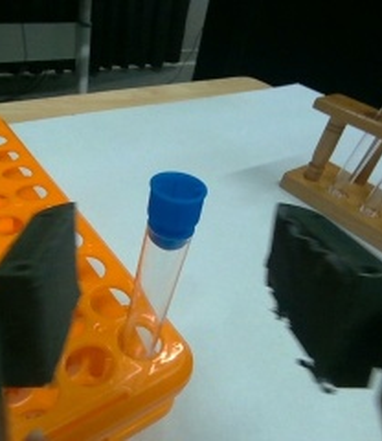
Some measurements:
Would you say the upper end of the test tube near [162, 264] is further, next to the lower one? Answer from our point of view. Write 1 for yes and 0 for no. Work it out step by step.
Ends: upper [187, 174]; lower [136, 358]
Axis, lower to upper (right, down, forward): (0.24, -0.77, -0.60)
Result: 0

